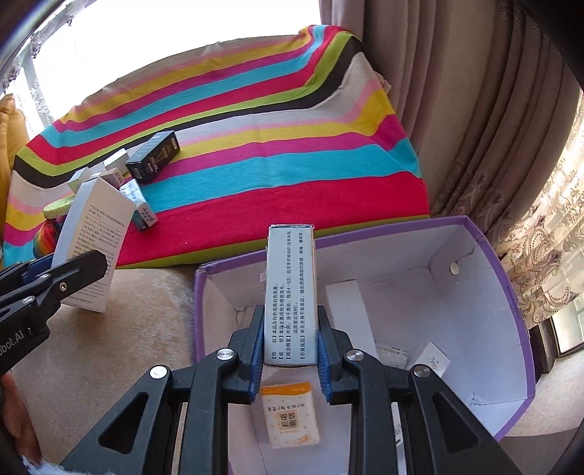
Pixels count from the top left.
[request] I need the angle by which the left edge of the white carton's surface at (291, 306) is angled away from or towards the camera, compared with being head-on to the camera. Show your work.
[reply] Normal (right, down, forward): x=0.01, y=-0.51, z=-0.86
Result: 1° towards
